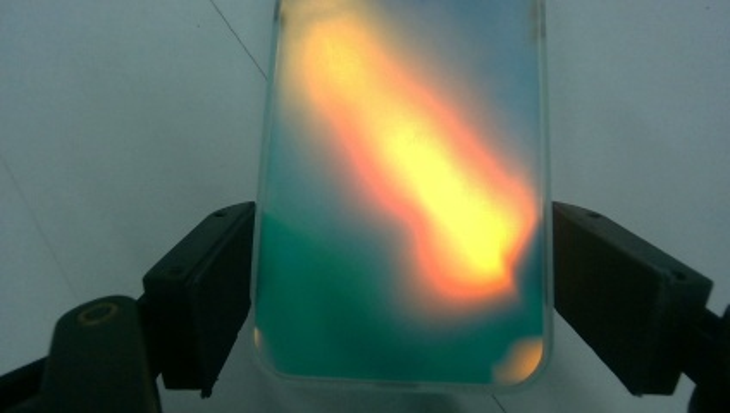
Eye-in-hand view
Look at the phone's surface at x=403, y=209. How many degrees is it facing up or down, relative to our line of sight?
10 deg up.
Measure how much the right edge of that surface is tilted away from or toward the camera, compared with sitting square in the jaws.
1 deg toward the camera.
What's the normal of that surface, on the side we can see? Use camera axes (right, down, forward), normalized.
x=-0.01, y=-0.18, z=-0.98
